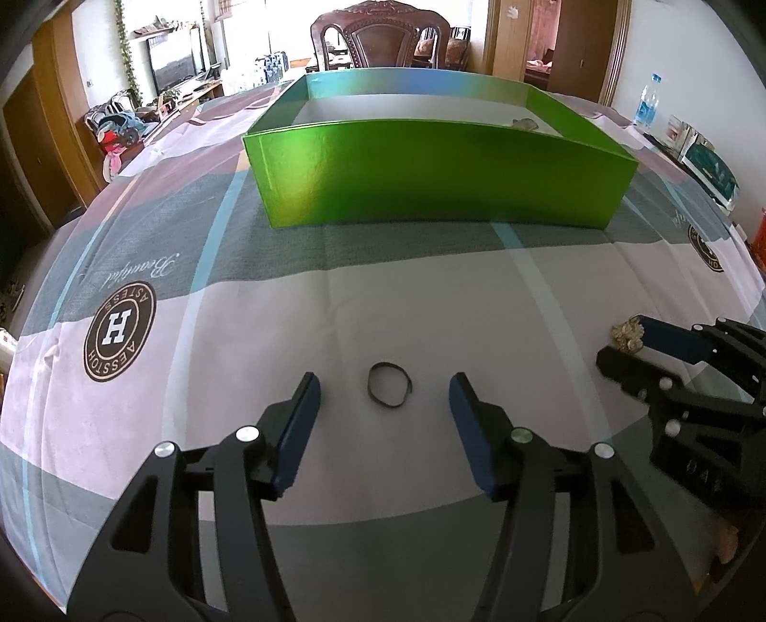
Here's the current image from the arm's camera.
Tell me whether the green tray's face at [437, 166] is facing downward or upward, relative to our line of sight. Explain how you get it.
Normal (right, down, forward): x=0.06, y=0.84, z=-0.55
Result: Down.

